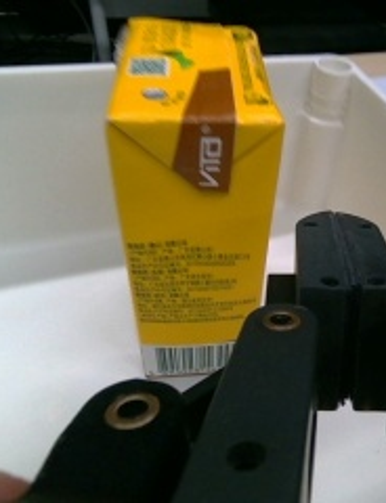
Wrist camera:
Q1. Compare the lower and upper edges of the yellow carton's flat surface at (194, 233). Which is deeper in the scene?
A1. Lower.

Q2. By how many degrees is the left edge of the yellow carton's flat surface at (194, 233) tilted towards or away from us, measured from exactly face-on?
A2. 2 degrees away.

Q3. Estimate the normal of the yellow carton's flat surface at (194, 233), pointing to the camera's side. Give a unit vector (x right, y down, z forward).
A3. [-0.02, 0.66, -0.75]

